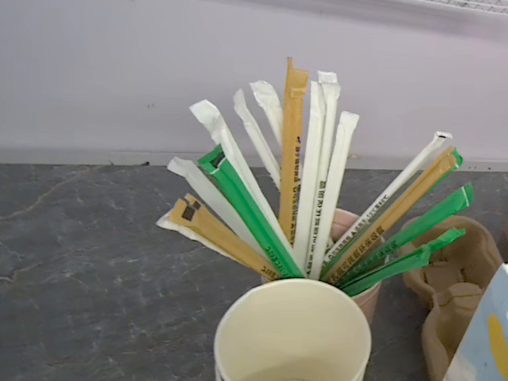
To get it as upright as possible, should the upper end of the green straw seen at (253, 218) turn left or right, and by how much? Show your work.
Ends: upper (207, 151); lower (295, 280)
Axis, lower to upper (right, down, forward): (-0.40, -0.68, -0.61)
Up: (0.01, -0.72, -0.69)
Result: Turn it right by 24 degrees.
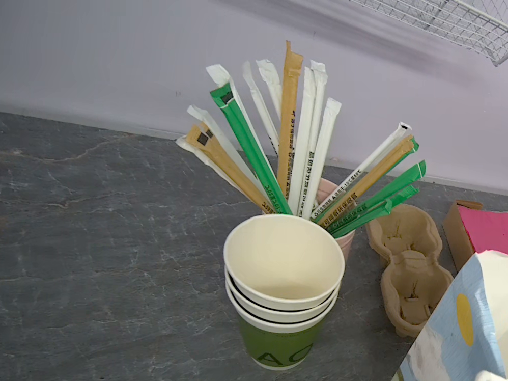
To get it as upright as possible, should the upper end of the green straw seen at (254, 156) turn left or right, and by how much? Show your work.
Ends: upper (218, 85); lower (285, 215)
Axis, lower to upper (right, down, forward): (-0.36, -0.73, -0.58)
Up: (0.04, -0.75, -0.66)
Result: Turn it right by 24 degrees.
